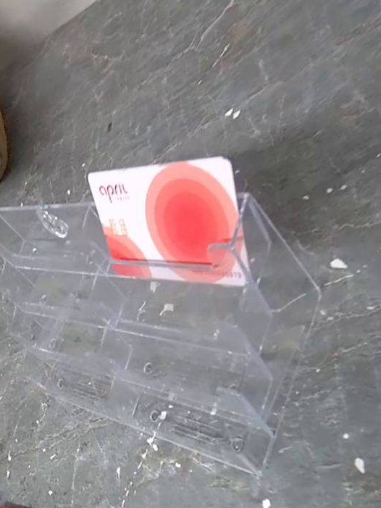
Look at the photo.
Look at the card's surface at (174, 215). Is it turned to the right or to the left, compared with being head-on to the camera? to the left
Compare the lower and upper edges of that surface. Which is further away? the lower edge
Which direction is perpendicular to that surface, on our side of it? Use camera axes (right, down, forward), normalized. (-0.56, 0.43, -0.71)
